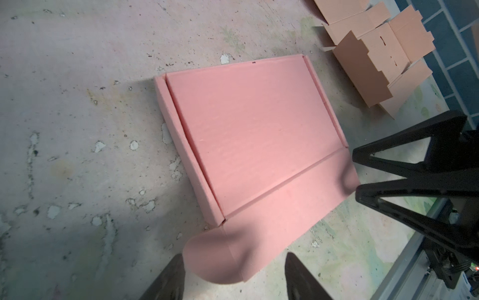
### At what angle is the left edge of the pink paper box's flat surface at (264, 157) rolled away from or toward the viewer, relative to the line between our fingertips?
21 deg toward

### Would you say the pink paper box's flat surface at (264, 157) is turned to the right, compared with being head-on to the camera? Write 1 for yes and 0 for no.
1

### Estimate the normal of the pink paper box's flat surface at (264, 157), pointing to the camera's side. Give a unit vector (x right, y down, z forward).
[0.40, -0.29, -0.87]

